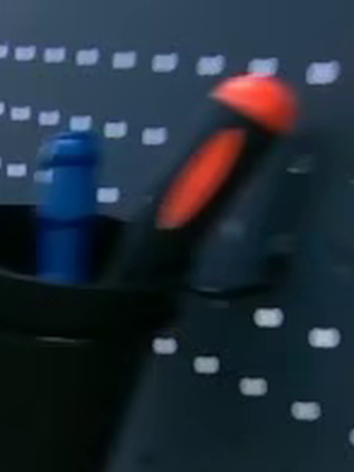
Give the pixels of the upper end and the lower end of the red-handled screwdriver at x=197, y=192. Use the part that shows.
x=274, y=78 and x=128, y=293

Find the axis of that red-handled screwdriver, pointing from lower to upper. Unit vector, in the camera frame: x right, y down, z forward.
[0.54, -0.83, -0.16]

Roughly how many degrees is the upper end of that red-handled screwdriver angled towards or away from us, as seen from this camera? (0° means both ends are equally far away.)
towards us by 7°

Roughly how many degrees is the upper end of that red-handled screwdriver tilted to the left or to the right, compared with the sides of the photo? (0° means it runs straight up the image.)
to the right by 34°

